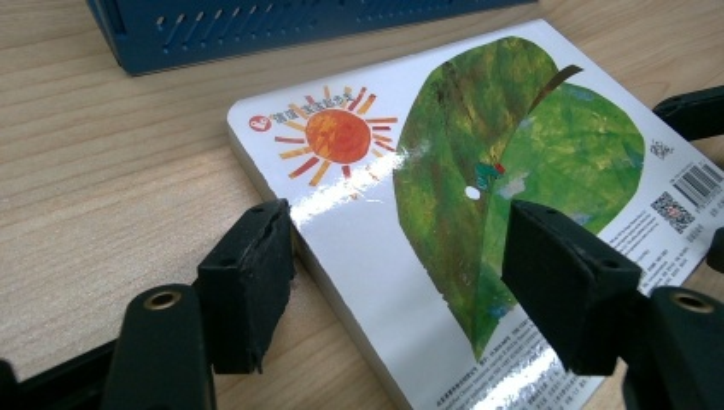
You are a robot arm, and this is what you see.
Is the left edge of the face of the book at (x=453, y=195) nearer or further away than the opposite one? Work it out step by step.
Normal (right, down, forward): [0.21, -0.48, -0.85]
Result: nearer

